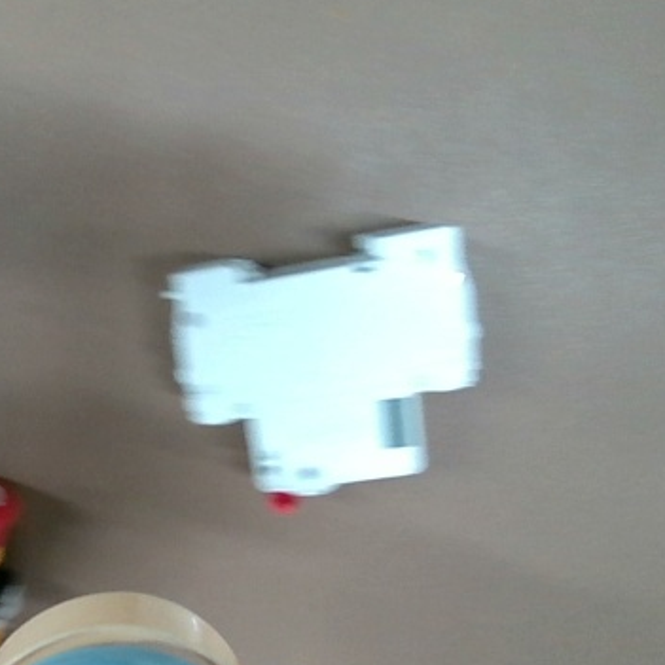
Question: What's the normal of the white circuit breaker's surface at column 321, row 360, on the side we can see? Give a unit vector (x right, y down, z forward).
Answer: [0.10, 0.17, -0.98]

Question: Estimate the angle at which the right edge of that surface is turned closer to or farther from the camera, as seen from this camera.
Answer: 5° farther from the camera

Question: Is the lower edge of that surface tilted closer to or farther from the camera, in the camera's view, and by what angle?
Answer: 12° farther from the camera

